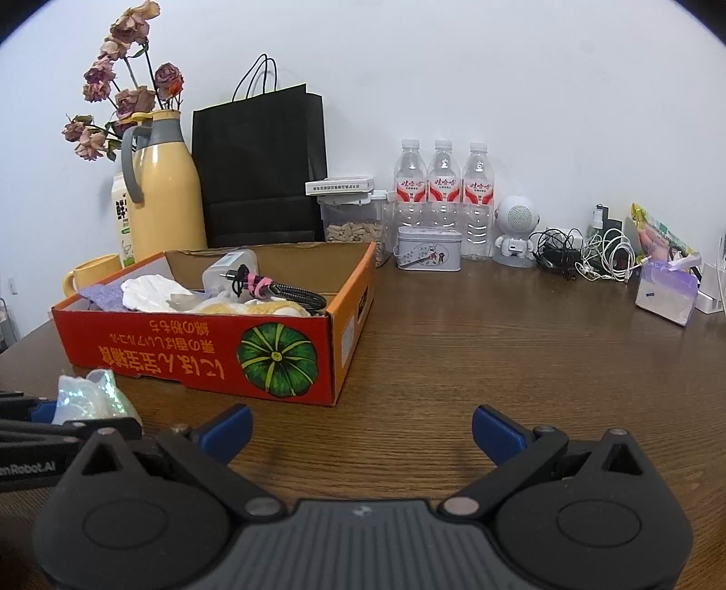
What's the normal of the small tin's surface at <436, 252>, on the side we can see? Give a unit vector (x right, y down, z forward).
(-0.06, 0.28, -0.96)

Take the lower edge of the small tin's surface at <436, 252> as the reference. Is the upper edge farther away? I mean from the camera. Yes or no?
No.

